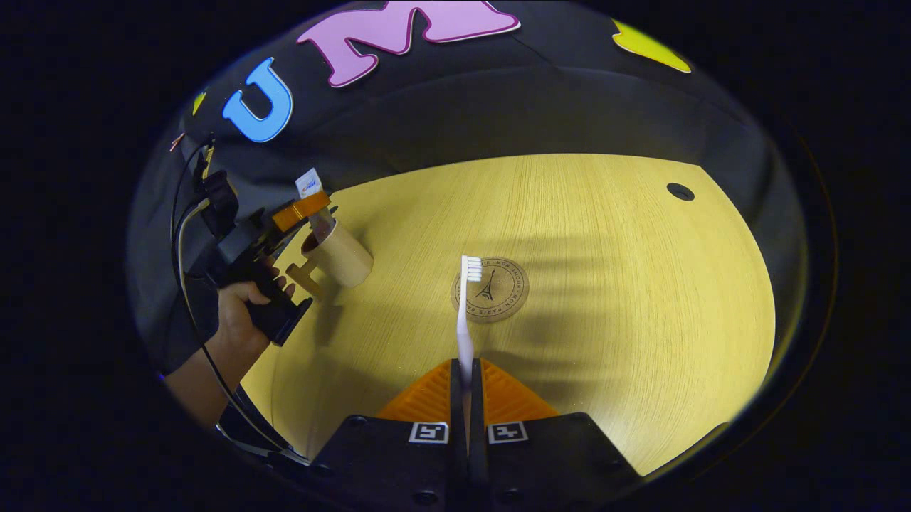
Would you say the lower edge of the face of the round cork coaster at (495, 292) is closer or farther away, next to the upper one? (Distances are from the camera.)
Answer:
closer
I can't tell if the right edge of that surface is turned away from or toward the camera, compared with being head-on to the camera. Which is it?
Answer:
toward
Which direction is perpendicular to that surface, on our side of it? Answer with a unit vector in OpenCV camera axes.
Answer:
(-0.35, -0.61, -0.72)
